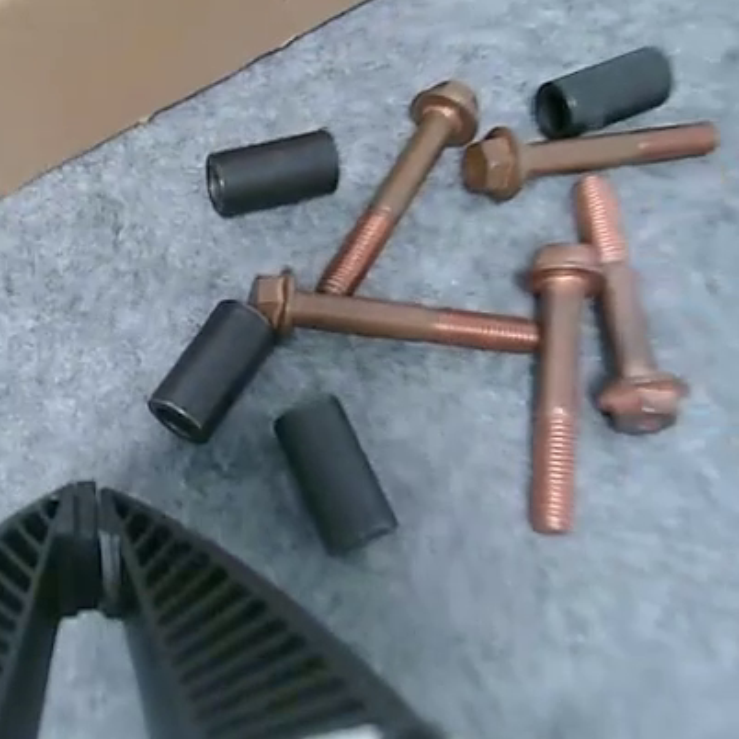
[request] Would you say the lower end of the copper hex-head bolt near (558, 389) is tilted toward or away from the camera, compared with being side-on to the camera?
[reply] Toward the camera.
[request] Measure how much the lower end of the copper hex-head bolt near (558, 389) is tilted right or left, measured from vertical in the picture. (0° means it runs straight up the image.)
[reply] 3° left.
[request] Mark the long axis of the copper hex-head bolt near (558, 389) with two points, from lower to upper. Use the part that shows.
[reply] (550, 534) and (566, 245)
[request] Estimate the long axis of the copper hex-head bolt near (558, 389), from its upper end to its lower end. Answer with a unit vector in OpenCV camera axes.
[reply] [-0.11, 0.94, -0.31]
